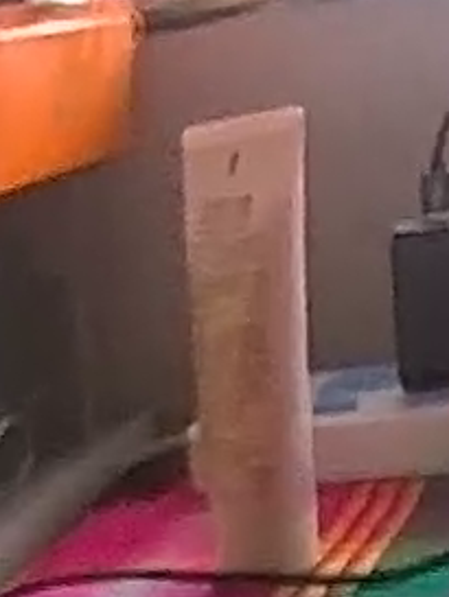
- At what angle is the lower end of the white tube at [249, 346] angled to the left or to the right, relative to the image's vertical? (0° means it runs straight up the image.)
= 2 degrees right.
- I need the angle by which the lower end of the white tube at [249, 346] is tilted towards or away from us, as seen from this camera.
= 7 degrees away.
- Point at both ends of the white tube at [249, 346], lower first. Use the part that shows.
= [267, 580] and [248, 112]
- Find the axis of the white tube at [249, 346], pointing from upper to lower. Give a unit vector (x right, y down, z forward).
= x=0.10, y=0.99, z=0.08
